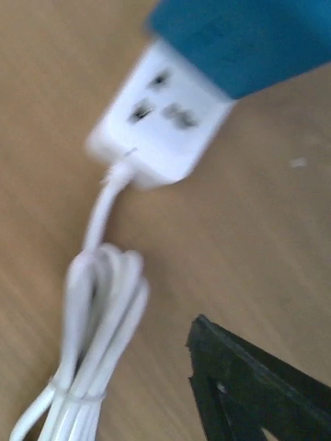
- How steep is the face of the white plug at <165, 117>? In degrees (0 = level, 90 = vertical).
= 1 degree.
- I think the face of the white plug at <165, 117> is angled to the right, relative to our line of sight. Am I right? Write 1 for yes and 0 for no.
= 1
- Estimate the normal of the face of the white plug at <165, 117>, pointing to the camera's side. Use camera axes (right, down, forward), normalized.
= [0.41, 0.01, -0.91]
